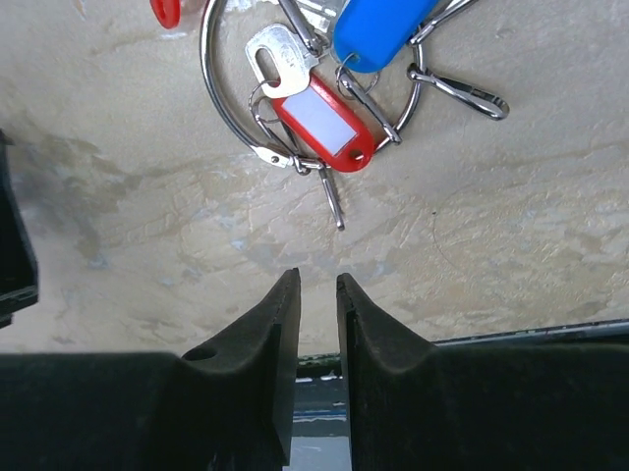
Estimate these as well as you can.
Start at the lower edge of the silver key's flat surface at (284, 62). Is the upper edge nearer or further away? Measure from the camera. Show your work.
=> Normal (right, down, forward): x=-0.22, y=0.58, z=-0.79
Result: Nearer.
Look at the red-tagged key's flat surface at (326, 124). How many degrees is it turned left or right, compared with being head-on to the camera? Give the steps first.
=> Normal (right, down, forward): x=-0.19, y=0.52, z=-0.83
Result: Left by 10°.
